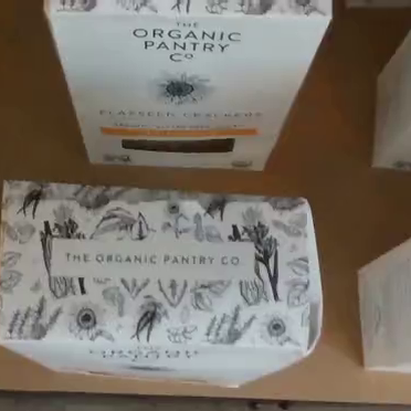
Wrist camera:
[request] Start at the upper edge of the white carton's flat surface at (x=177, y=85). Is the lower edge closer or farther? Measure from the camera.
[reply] farther
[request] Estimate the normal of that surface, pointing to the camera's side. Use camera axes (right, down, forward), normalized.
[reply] (0.00, 0.95, -0.31)
